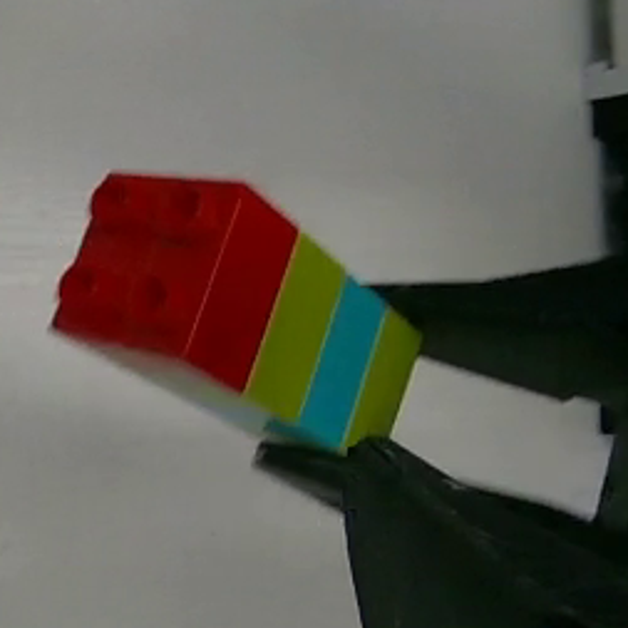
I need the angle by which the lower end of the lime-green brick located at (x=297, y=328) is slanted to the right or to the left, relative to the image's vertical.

19° to the left

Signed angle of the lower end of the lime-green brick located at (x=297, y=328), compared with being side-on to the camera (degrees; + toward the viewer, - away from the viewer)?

10

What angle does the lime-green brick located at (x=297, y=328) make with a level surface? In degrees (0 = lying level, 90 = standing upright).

4°

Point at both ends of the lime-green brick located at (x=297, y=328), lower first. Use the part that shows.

(x=267, y=413) and (x=327, y=241)

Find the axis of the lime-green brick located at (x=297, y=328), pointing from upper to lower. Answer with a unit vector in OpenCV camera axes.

x=-0.32, y=0.93, z=-0.19

